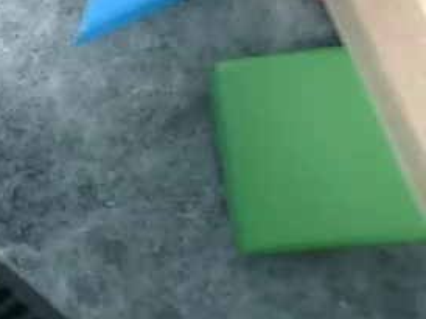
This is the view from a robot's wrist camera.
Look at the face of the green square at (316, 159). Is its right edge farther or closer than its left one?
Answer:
Farther.
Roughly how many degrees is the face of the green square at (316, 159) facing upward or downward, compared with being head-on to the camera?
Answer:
2 degrees up.
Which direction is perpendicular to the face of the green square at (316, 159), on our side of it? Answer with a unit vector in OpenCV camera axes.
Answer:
(0.11, -0.03, -0.99)
